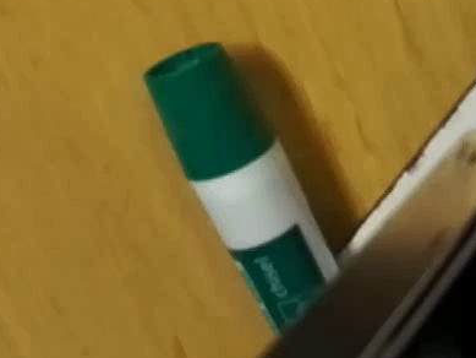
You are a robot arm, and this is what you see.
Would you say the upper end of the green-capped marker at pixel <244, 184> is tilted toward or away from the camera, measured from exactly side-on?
toward

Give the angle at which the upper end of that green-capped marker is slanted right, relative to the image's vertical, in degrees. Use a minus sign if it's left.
-29

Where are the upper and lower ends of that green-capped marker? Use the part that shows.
<173, 54> and <314, 312>

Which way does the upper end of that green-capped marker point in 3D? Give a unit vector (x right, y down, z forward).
(-0.45, -0.85, -0.27)

